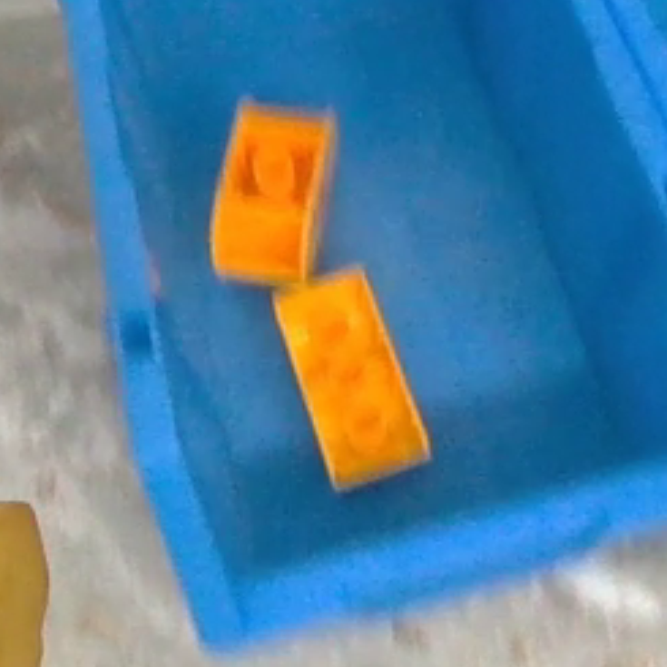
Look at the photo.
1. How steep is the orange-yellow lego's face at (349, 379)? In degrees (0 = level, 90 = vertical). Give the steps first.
Normal (right, down, forward): x=-0.04, y=-0.30, z=-0.95
Up: x=-0.06, y=-0.35, z=-0.93
Result: 3°
